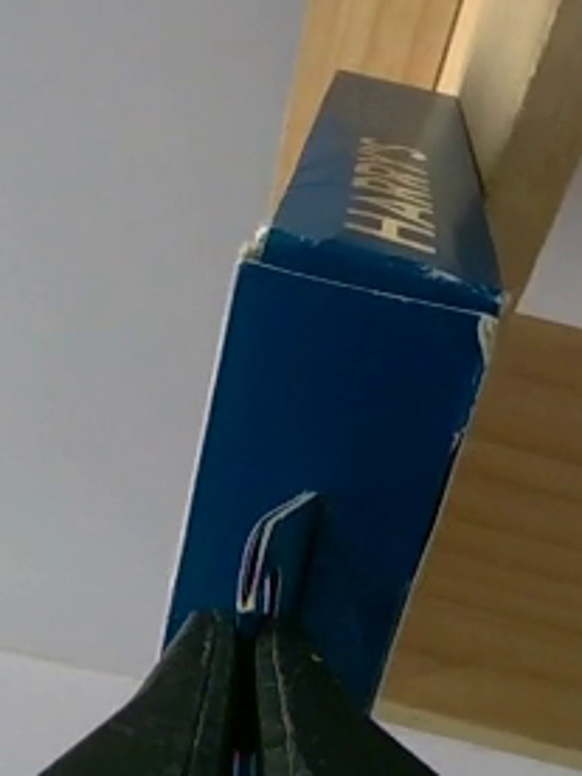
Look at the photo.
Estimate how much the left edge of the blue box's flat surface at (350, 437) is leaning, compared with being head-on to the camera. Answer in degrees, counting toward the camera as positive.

-5

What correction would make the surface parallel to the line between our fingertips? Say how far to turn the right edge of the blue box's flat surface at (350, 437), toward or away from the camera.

turn it 10 degrees away from the camera

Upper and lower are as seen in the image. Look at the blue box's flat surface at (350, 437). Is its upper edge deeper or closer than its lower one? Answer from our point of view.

closer

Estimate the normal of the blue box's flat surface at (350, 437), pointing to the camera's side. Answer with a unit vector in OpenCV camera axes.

(-0.13, 0.29, -0.95)

